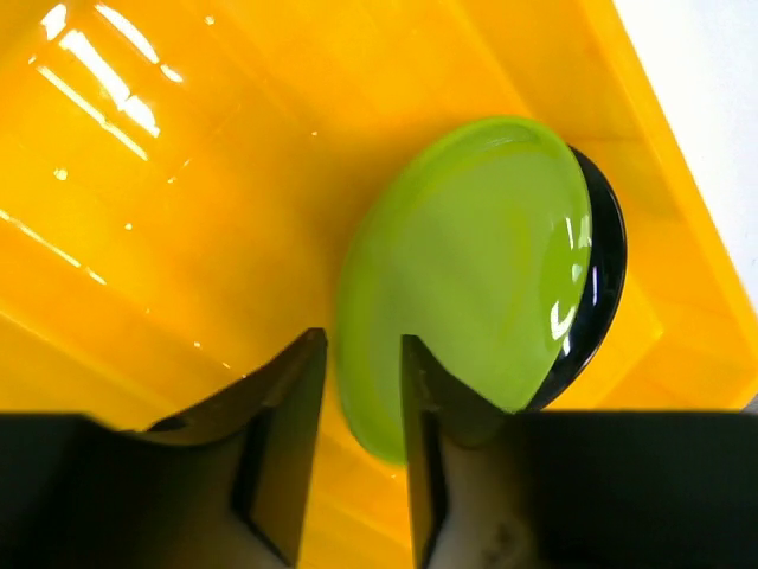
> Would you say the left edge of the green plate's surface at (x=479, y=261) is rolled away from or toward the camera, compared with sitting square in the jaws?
toward
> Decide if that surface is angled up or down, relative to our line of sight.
down
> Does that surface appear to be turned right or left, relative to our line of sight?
right
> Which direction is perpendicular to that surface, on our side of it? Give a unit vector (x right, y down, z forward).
[0.27, 0.22, -0.94]
